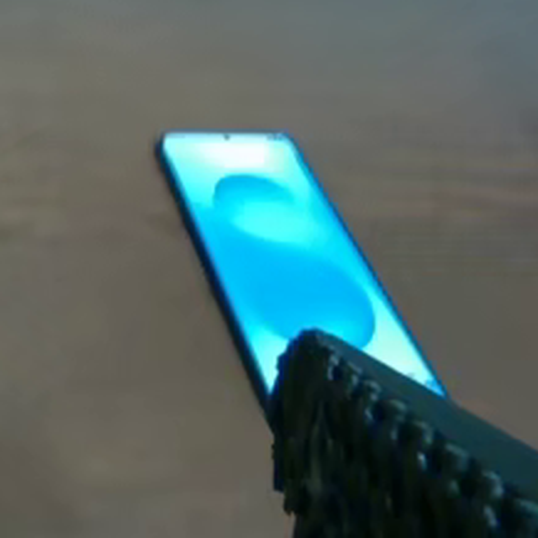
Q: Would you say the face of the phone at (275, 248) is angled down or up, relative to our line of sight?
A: Up
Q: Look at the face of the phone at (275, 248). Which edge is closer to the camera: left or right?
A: Left
